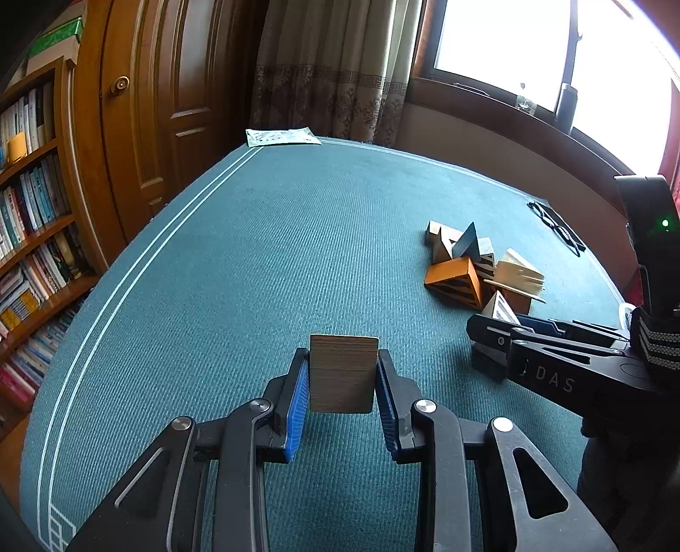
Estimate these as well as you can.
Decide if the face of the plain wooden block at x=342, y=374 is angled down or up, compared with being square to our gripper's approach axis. up
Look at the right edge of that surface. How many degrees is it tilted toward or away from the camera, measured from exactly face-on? 2 degrees toward
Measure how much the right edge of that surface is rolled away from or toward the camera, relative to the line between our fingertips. 3 degrees toward
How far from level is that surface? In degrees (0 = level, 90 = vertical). 50 degrees
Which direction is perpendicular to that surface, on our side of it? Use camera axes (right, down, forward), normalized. x=-0.04, y=0.04, z=-1.00
